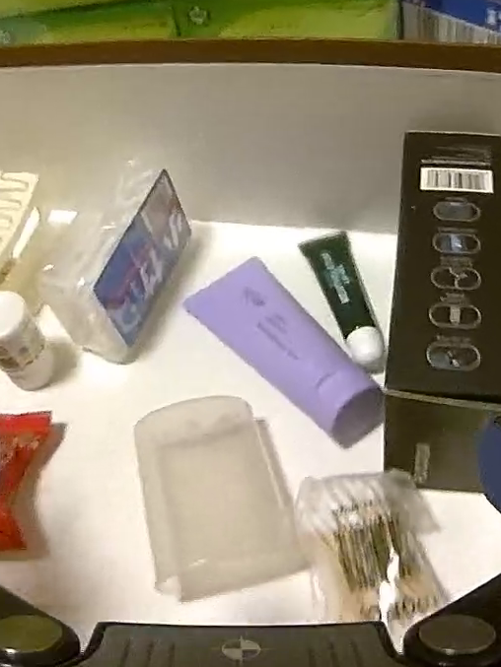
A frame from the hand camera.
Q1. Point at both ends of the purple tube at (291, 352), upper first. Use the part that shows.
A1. (213, 272) and (369, 431)

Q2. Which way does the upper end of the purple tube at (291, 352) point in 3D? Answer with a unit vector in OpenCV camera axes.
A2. x=-0.49, y=-0.53, z=0.69

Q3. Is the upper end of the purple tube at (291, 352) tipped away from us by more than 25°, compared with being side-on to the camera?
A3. yes

